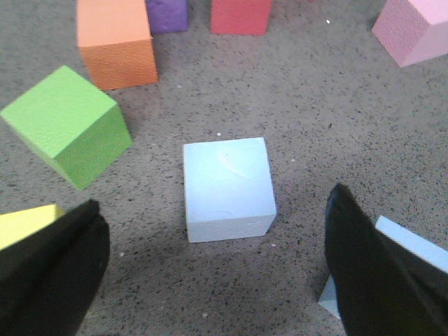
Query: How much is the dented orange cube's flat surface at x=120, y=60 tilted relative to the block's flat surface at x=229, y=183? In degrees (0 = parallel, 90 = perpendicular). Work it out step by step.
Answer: Normal (right, down, forward): (0.24, 0.89, -0.39)
Other normal: (0.04, -0.44, -0.90)
Result: 88°
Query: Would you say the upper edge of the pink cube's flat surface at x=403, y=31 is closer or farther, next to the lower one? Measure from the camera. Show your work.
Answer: Normal (right, down, forward): (-0.93, 0.33, -0.17)
Result: Closer
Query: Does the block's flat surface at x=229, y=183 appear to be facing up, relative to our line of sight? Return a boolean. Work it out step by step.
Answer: Normal (right, down, forward): (0.04, -0.44, -0.90)
Result: True
